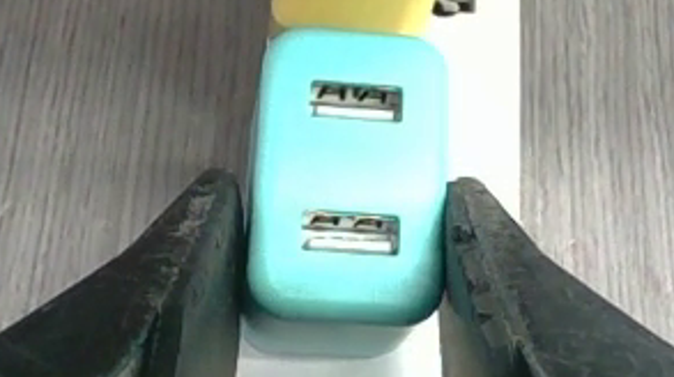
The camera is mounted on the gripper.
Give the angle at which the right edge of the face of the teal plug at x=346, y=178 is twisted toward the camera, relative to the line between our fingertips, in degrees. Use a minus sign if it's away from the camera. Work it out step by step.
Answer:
Normal (right, down, forward): x=0.09, y=-0.20, z=-0.97
Line between the fingertips: x=1.00, y=0.00, z=-0.01
Result: -6
